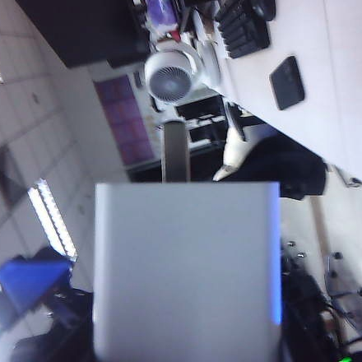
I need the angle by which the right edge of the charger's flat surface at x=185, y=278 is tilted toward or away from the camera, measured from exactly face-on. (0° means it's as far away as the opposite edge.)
Toward by 5 degrees.
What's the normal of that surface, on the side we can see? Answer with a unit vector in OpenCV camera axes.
x=-0.10, y=0.02, z=-1.00
